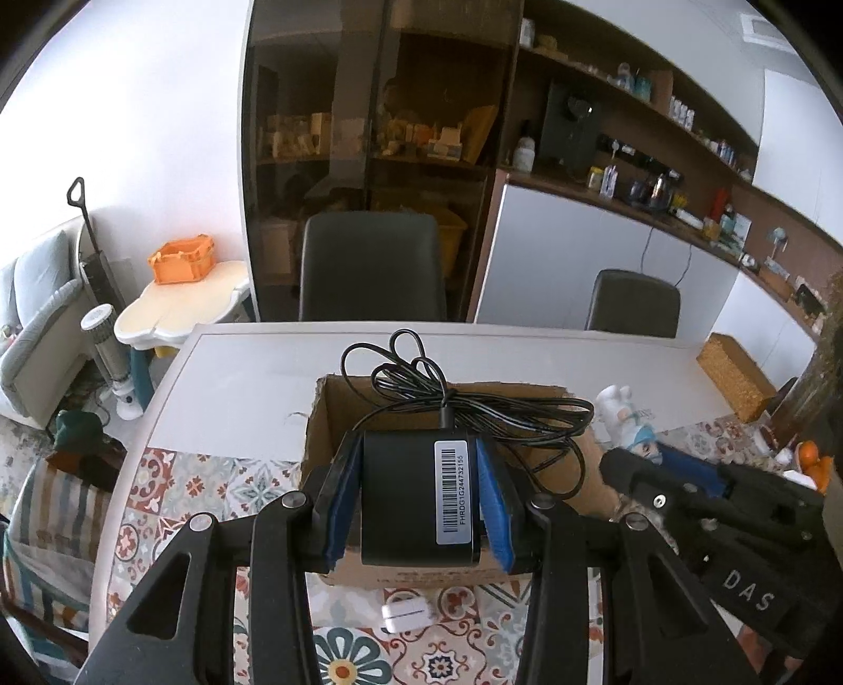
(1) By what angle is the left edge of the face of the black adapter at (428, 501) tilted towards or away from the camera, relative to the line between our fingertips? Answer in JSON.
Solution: {"direction": "away", "degrees": 4}
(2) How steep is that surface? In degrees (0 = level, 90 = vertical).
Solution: 26°
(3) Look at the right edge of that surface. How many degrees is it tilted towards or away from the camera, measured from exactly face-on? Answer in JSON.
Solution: {"direction": "towards", "degrees": 1}
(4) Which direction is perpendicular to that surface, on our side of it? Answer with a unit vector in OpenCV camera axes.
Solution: (-0.04, -0.47, -0.88)
